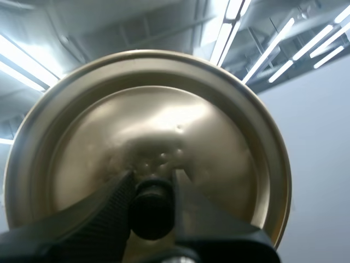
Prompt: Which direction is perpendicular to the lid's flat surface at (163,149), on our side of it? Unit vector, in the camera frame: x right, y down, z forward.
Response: x=0.03, y=0.03, z=-1.00

